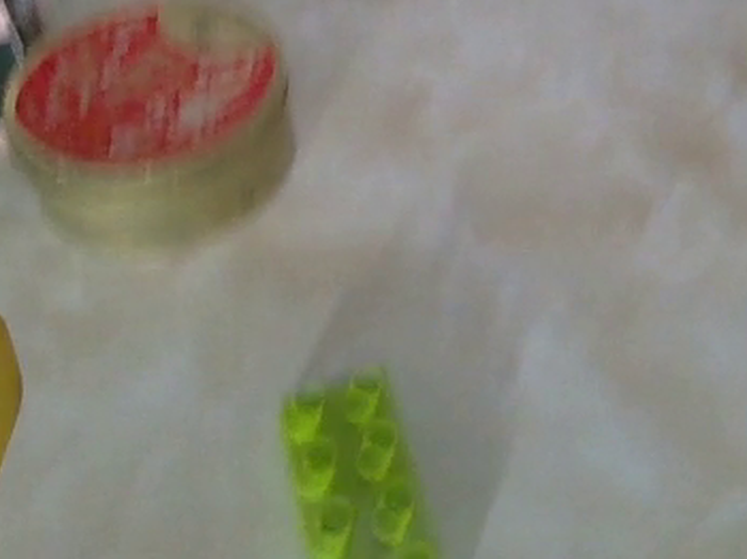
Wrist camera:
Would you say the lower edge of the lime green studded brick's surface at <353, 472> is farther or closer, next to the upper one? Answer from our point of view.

Closer.

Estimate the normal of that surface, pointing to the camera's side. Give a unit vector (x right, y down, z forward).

(0.06, -0.58, -0.81)

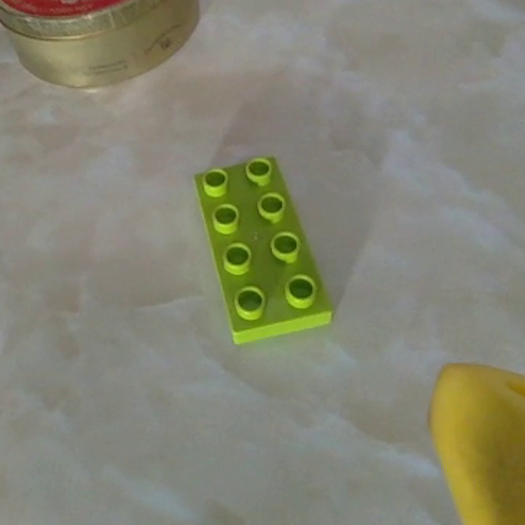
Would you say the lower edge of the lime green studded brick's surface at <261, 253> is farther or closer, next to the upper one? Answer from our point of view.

Closer.

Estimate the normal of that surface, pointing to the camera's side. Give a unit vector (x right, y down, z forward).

(0.00, -0.46, -0.89)

